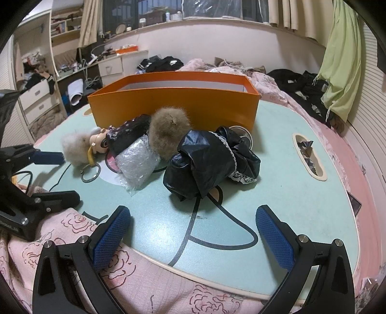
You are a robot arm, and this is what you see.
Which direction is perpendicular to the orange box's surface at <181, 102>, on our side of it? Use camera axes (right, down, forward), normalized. [-0.14, 0.69, -0.71]
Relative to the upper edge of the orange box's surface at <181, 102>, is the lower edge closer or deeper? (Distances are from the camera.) deeper
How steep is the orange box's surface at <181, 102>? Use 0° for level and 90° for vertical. 88°
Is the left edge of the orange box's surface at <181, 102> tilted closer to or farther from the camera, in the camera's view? farther from the camera
